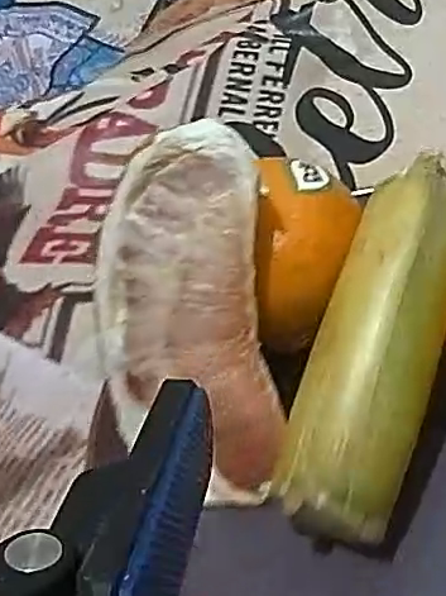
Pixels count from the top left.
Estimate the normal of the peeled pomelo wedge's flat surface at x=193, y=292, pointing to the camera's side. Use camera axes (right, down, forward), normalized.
[-0.19, 0.08, -0.98]

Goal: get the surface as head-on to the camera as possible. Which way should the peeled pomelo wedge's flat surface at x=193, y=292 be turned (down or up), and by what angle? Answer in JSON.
{"turn": "up", "degrees": 5}

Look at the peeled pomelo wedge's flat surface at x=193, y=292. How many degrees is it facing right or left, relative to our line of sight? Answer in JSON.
{"direction": "left", "degrees": 13}

